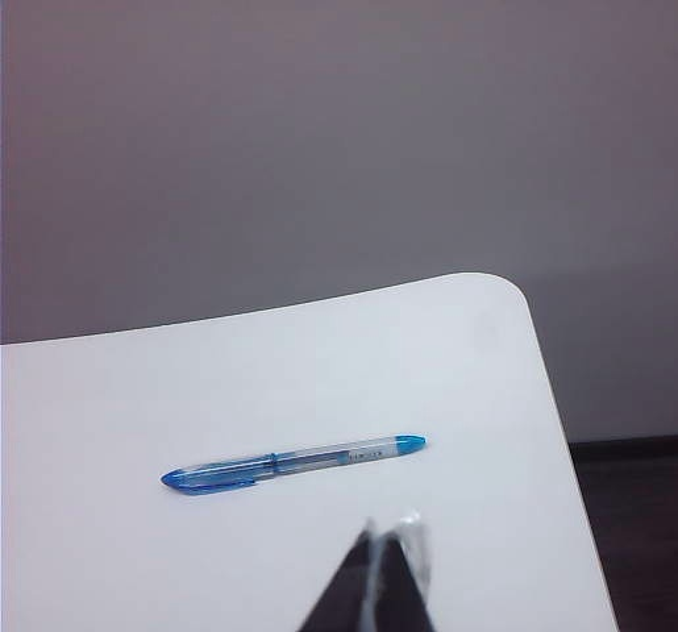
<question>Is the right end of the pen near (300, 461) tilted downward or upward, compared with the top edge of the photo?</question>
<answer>up</answer>
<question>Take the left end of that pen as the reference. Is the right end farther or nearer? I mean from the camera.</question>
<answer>nearer</answer>
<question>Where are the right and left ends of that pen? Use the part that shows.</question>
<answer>(424, 438) and (161, 486)</answer>
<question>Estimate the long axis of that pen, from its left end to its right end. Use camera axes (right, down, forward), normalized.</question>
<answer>[0.98, -0.16, -0.10]</answer>
